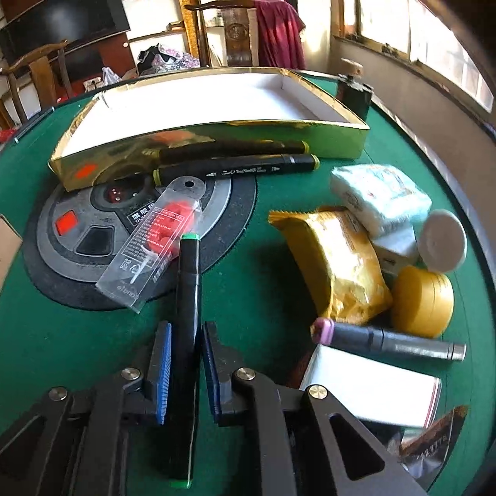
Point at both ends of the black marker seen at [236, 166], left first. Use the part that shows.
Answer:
[153, 175] and [319, 164]
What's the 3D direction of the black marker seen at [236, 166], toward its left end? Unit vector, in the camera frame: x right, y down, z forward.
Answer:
[-0.98, 0.10, -0.18]
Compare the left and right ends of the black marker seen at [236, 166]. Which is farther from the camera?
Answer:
the right end
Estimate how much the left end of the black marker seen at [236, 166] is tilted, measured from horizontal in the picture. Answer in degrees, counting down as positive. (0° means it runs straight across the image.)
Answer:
4
